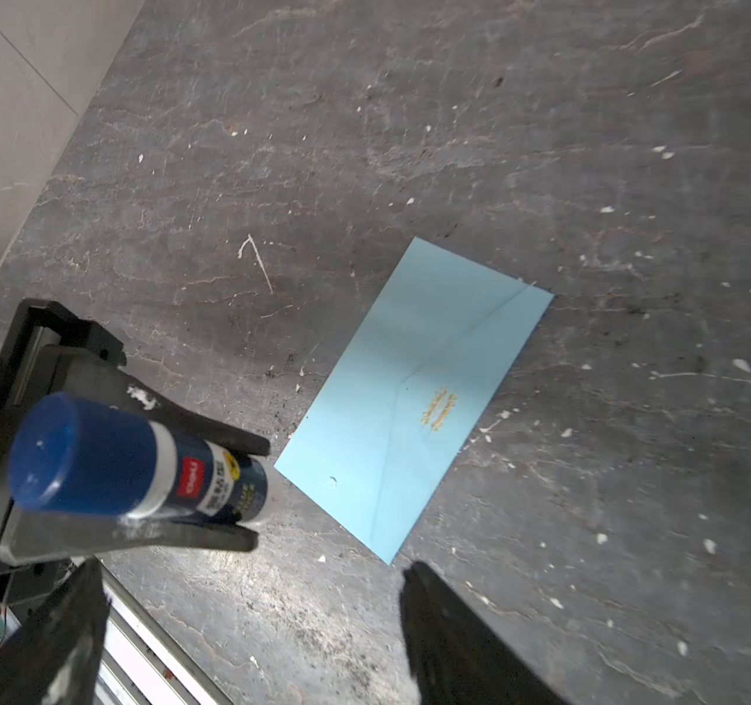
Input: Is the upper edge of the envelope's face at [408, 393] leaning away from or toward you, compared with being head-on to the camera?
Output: Away from me.
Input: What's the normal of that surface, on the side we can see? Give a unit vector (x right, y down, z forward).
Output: x=-0.10, y=-0.27, z=-0.96
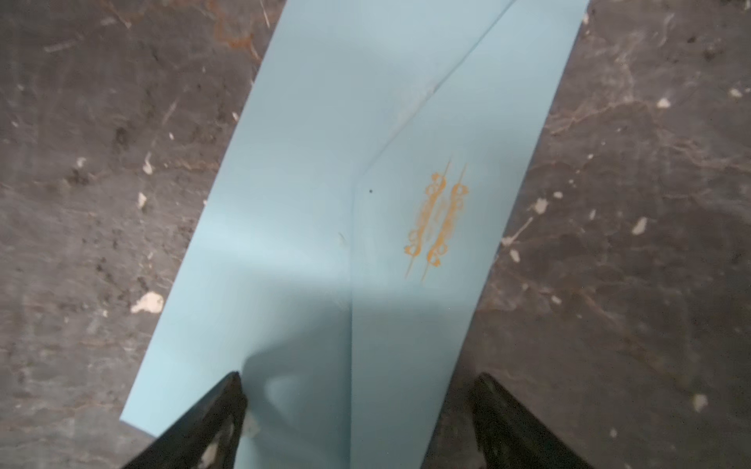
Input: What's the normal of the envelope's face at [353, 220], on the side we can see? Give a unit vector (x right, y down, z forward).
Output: x=0.02, y=-0.06, z=-1.00
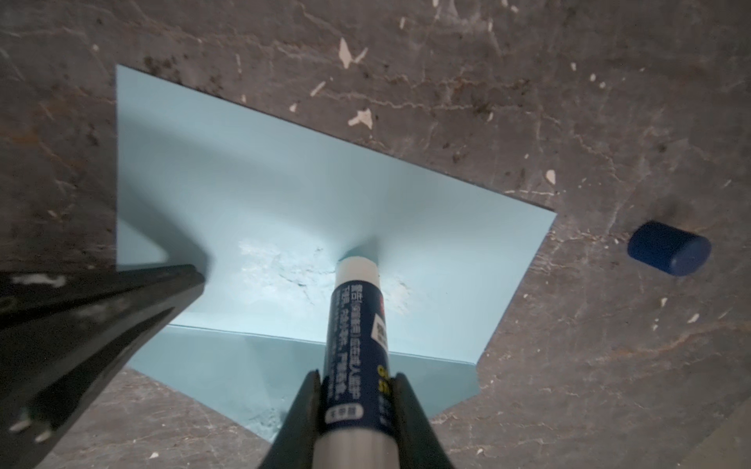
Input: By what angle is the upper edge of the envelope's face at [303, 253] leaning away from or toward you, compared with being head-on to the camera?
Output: Toward me by 25°.
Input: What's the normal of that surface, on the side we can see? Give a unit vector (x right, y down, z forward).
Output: x=0.22, y=0.37, z=-0.90
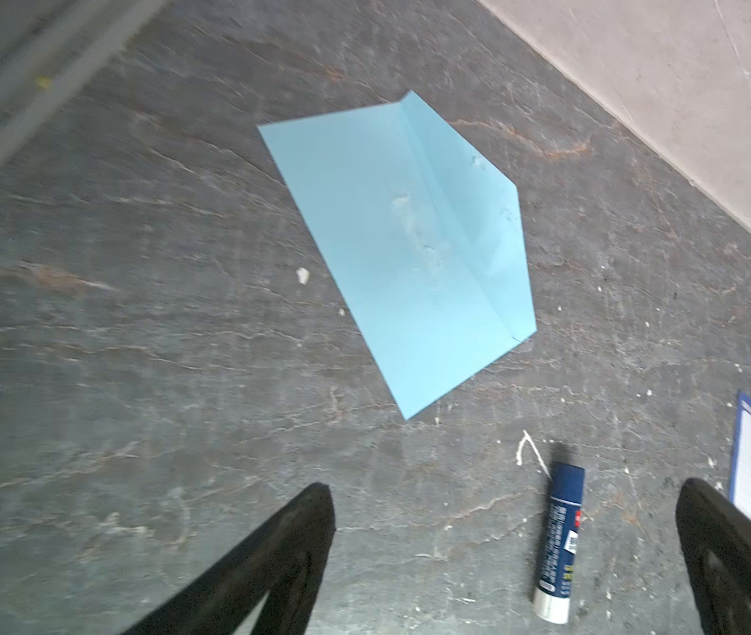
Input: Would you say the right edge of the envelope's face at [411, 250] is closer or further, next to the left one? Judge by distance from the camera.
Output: Further.
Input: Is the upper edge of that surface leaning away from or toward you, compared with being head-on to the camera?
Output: Away from me.
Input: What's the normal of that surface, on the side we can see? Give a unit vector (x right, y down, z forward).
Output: x=0.11, y=-0.18, z=-0.98
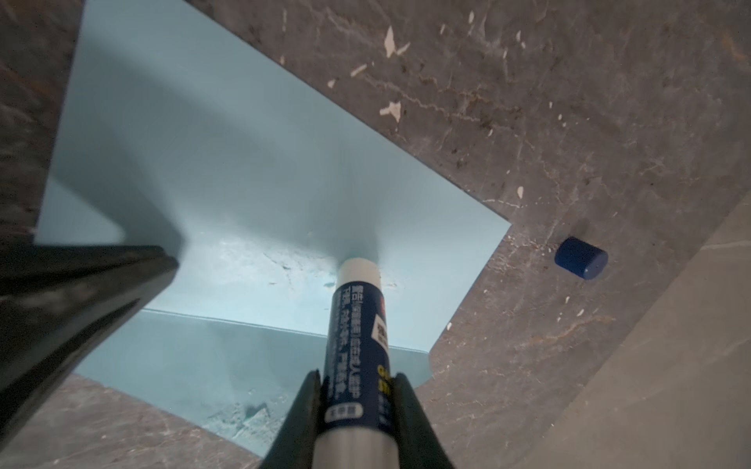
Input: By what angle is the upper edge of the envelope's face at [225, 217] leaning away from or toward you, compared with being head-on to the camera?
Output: Toward me by 21°.
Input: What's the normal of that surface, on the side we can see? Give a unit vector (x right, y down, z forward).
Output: x=0.41, y=0.41, z=-0.81
